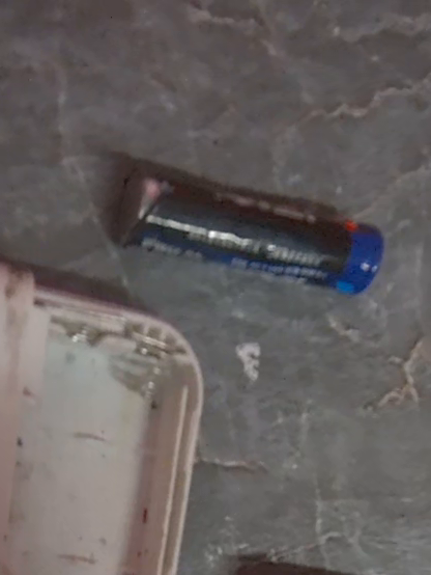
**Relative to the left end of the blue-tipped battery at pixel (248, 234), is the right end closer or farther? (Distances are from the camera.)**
Farther

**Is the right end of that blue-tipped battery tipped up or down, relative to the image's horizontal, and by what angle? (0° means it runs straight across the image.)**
Down by 14 deg

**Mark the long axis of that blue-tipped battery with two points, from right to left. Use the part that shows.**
(379, 267) and (121, 203)

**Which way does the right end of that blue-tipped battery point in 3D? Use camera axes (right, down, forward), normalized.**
(0.88, 0.20, 0.42)

